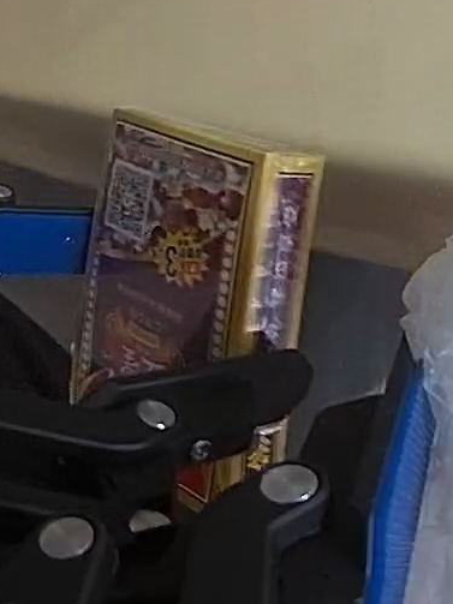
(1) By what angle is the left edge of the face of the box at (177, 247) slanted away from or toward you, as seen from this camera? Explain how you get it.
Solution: Normal (right, down, forward): [-0.69, 0.10, -0.72]
Result: Away from me by 48 degrees
